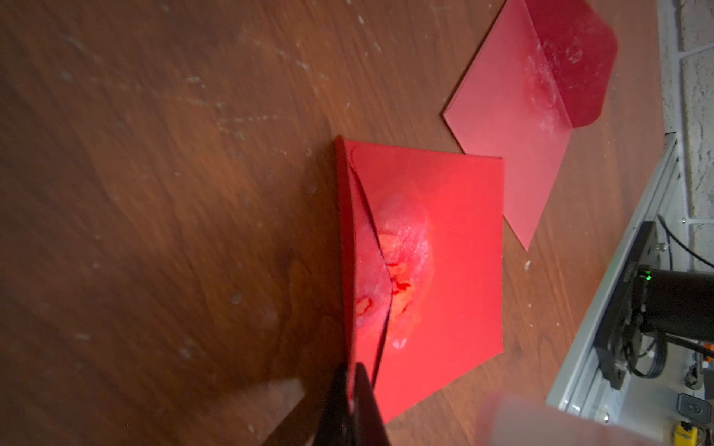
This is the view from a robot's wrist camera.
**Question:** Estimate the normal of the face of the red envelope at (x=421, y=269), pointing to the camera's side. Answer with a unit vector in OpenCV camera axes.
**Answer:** (0.56, 0.02, -0.83)

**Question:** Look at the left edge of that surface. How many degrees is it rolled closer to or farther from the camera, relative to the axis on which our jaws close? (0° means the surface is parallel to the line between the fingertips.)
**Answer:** Closer by 33°

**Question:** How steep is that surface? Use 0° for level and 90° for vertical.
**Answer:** 2°

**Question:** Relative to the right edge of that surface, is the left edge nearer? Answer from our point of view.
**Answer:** Yes

